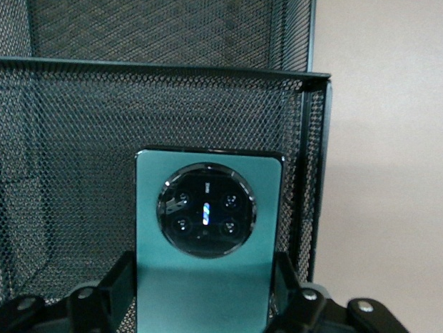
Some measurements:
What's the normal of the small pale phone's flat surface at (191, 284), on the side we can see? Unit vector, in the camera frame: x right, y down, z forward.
[-0.05, 0.16, -0.99]
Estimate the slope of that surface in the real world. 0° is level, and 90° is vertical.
7 deg
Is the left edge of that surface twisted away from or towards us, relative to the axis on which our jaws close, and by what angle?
away by 3 deg
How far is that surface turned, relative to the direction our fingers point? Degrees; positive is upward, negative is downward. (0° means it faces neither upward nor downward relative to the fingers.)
-2
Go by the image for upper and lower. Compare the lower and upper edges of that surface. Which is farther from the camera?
lower
